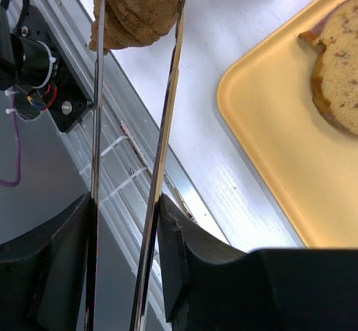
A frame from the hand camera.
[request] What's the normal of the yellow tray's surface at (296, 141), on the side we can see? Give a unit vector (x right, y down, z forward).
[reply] [-0.37, 0.08, -0.92]
